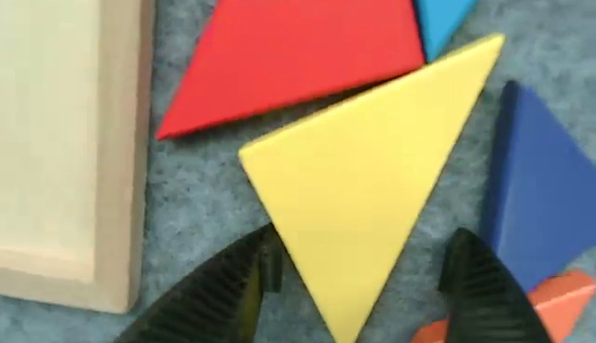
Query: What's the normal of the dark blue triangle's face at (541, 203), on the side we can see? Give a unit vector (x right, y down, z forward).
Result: [0.10, 0.29, -0.95]
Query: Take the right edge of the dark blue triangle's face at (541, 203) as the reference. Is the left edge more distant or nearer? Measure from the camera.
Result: nearer
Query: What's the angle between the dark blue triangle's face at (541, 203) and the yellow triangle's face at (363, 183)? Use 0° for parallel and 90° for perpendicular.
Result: 9 degrees
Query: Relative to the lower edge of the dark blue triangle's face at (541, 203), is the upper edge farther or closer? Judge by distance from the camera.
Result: closer
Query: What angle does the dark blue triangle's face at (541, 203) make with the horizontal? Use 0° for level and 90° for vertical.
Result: 9 degrees
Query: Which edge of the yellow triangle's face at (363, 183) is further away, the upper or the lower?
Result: lower
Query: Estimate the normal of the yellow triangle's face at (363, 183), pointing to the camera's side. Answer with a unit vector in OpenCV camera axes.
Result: [-0.04, 0.33, -0.94]
